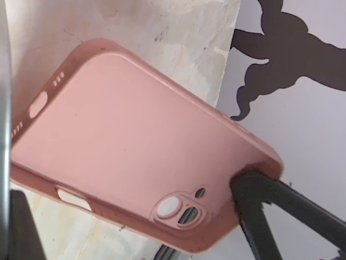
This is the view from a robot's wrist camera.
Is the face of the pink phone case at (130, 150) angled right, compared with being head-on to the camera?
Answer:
yes
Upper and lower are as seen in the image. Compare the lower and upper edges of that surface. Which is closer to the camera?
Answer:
upper
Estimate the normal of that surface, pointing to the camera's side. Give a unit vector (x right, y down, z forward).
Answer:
x=0.48, y=0.69, z=-0.54
